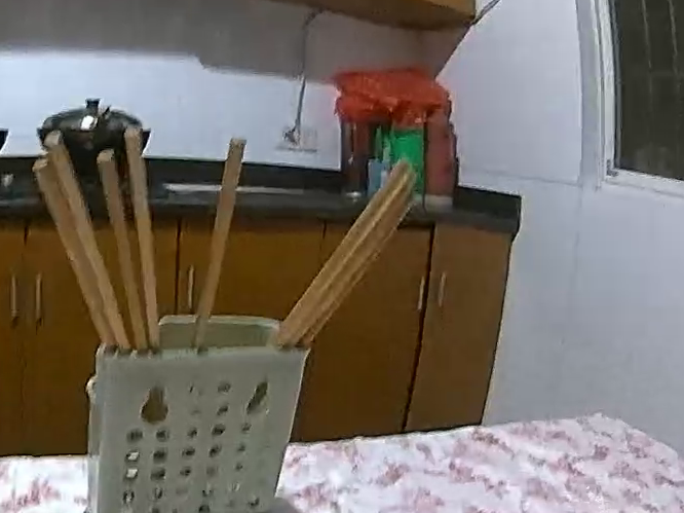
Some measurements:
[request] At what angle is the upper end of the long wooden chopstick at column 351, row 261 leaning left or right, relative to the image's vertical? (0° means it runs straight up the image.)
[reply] right by 36 degrees
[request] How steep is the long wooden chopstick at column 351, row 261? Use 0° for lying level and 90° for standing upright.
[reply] 59 degrees
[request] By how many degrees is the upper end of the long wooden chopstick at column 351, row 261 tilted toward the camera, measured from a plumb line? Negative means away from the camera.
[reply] 5
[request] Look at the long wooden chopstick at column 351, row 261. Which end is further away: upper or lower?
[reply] the lower end
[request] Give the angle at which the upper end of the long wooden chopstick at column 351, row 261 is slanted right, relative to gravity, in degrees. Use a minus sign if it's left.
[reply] 30
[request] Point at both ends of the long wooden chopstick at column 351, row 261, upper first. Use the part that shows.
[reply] column 415, row 170 and column 283, row 350
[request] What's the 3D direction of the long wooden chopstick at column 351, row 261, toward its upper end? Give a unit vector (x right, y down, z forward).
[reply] x=0.60, y=-0.78, z=-0.18
